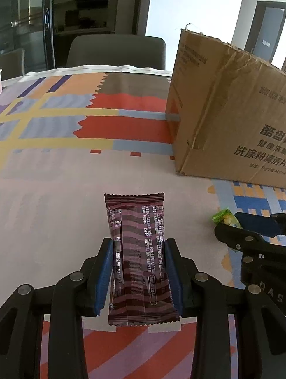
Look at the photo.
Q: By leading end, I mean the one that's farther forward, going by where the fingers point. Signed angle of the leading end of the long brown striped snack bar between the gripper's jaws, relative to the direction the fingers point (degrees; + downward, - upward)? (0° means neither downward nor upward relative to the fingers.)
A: -48
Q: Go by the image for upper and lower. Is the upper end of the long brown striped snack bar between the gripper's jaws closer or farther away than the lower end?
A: farther away
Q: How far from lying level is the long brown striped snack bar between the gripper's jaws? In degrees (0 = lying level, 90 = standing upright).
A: 6°
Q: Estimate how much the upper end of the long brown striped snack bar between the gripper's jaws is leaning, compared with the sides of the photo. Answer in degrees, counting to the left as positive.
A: 4
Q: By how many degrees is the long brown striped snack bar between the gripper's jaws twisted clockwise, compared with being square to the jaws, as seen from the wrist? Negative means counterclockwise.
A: -6
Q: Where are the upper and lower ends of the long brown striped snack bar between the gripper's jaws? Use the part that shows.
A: (134, 192) and (144, 325)
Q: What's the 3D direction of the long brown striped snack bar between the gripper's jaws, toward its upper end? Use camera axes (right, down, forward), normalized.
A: [-0.08, -0.86, 0.50]
